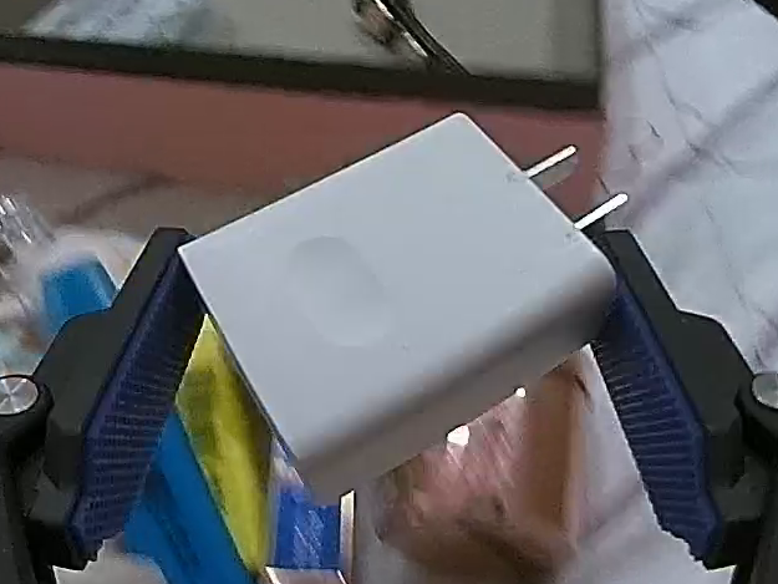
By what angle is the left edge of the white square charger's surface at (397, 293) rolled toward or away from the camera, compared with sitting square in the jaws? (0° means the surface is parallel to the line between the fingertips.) 5° away.
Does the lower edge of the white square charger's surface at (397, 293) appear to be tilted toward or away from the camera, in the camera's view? Toward.
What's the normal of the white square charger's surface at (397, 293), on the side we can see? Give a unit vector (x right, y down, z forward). x=-0.08, y=-0.49, z=-0.87
